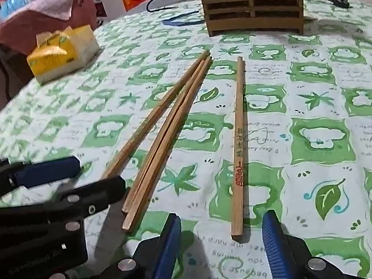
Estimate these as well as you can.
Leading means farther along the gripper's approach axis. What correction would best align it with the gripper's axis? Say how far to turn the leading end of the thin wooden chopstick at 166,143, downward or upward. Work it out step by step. Ends: upper 211,57; lower 127,232
Axis, lower to upper (right, down, forward): [0.30, -0.71, 0.64]
Fingers: [0.14, -0.18, 0.97]
Result: Turn it down by 36 degrees
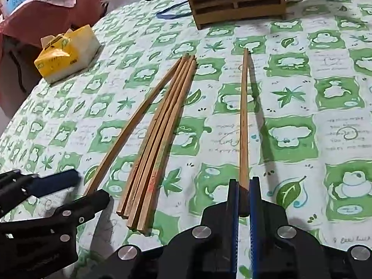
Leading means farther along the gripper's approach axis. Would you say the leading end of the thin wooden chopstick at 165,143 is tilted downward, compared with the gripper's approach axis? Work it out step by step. Ends: upper 197,57; lower 140,230
Axis, lower to upper (right, down, forward): [0.23, -0.80, 0.56]
Fingers: [0.23, -0.31, 0.92]
Result: Nope
